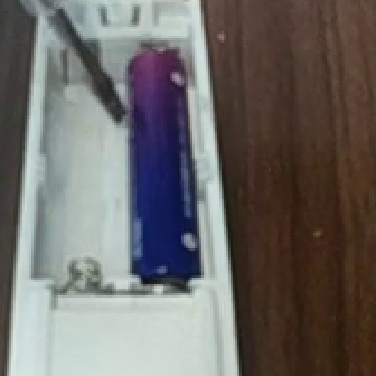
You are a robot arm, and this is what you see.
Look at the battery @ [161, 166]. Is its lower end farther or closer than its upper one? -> closer
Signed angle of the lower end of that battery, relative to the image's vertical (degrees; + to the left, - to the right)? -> -4
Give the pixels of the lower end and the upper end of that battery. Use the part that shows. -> [169, 286] and [152, 47]
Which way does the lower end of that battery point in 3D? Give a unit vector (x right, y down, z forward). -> (0.08, 0.82, -0.56)
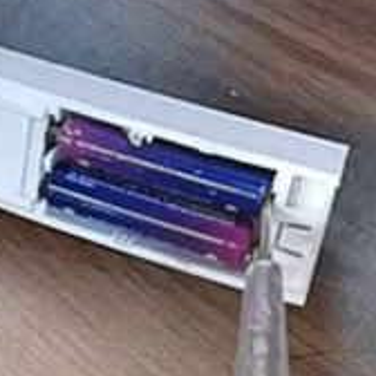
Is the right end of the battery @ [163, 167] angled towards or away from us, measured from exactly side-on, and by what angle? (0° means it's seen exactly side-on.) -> towards us by 11°
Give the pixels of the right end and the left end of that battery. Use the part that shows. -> [269, 196] and [57, 136]
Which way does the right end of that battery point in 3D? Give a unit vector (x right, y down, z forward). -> (0.95, 0.26, -0.15)
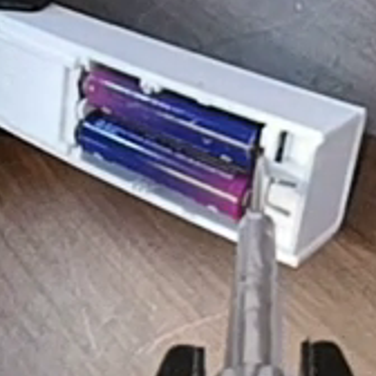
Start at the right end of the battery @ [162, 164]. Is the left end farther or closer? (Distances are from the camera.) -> farther
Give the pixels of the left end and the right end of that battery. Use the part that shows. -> [78, 126] and [248, 200]
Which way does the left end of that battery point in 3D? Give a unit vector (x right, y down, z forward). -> (-0.81, -0.35, 0.46)
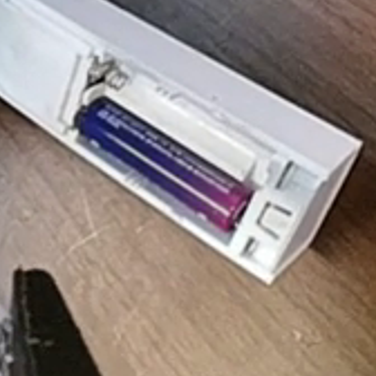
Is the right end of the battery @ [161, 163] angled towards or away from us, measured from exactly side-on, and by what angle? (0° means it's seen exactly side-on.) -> towards us by 22°
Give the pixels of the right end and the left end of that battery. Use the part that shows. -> [243, 214] and [79, 111]
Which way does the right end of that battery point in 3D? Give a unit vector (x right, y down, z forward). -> (0.79, 0.51, -0.32)
